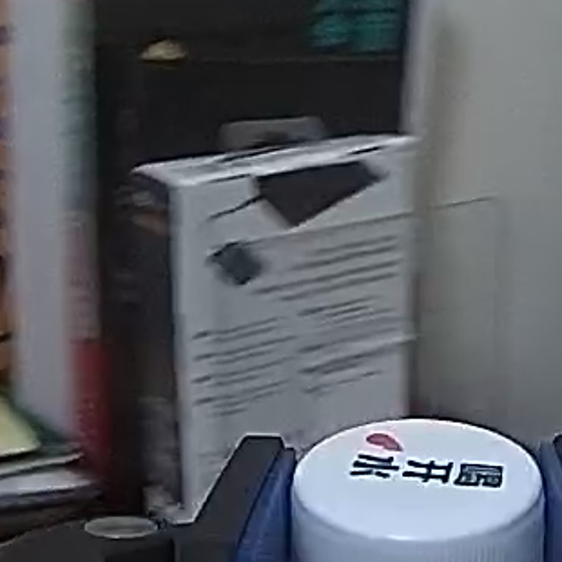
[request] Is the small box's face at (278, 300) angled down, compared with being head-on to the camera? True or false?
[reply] True
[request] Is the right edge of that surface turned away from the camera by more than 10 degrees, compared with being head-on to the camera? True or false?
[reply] True
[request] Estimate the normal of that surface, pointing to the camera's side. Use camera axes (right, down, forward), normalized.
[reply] (0.52, 0.22, -0.82)
